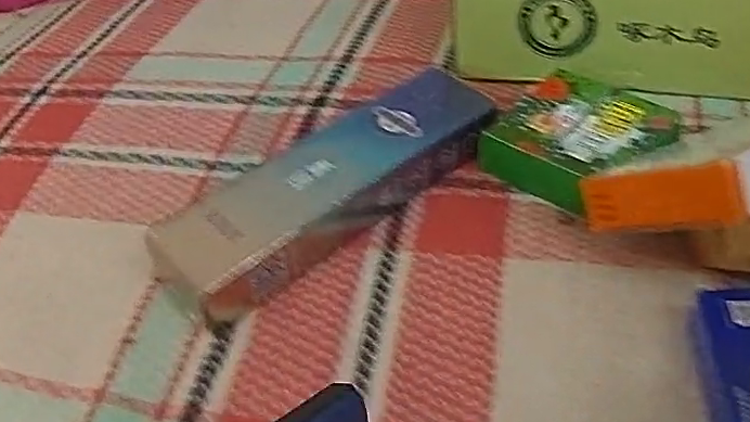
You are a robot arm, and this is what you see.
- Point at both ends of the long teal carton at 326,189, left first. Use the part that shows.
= 171,297 and 485,86
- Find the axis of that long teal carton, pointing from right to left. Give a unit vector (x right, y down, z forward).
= x=-0.72, y=0.50, z=-0.48
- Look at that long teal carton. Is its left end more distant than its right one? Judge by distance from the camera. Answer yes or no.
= no
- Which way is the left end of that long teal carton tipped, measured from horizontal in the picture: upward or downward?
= down
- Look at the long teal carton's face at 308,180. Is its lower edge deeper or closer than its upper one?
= closer
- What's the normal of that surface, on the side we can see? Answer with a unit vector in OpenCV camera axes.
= x=-0.05, y=-0.73, z=-0.68
